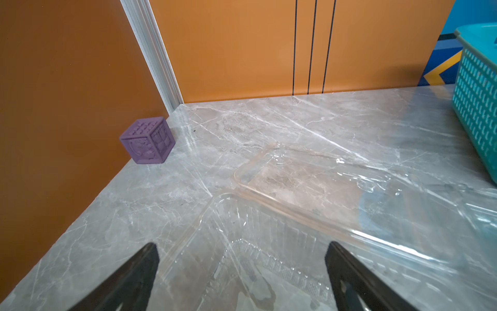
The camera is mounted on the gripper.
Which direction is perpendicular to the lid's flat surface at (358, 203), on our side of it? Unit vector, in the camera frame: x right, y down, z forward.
x=-0.12, y=-0.77, z=-0.63
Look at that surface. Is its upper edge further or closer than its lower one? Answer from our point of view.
further
